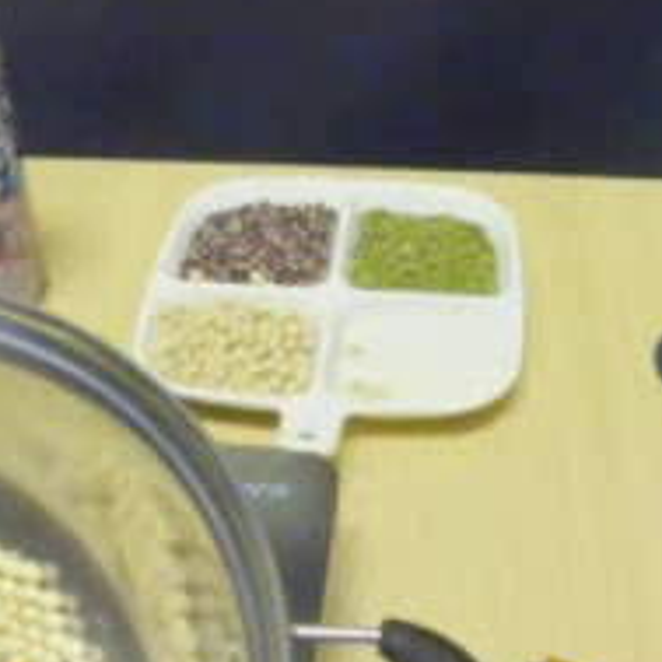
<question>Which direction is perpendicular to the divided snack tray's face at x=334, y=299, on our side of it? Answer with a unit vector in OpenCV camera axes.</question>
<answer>[-0.07, -0.75, -0.66]</answer>
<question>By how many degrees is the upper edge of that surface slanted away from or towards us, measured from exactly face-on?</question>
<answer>Away by 50°</answer>
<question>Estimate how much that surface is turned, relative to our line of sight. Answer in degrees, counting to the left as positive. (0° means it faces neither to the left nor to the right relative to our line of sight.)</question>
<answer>7</answer>
